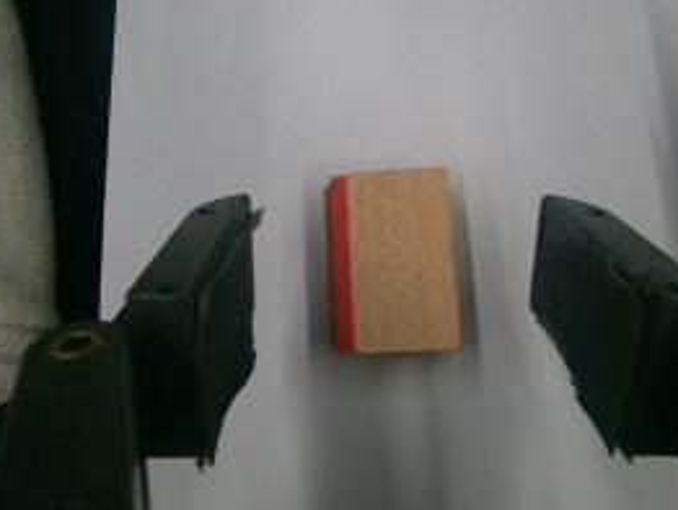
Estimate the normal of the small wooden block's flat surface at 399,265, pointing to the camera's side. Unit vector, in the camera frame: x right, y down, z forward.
[-0.11, -0.12, -0.99]
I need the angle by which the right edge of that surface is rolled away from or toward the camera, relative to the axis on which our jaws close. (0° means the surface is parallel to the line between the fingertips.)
6° toward the camera
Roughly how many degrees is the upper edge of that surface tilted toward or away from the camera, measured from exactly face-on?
6° away from the camera
